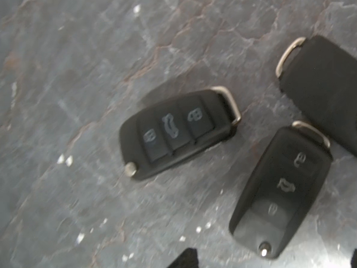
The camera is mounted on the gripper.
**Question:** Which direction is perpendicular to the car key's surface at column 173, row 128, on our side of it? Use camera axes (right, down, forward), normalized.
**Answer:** x=-0.54, y=0.02, z=-0.84

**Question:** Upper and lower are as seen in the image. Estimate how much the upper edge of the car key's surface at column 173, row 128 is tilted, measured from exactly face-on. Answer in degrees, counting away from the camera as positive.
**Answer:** 0

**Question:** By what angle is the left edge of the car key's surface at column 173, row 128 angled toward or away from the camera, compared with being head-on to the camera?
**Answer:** Away by 33 degrees.

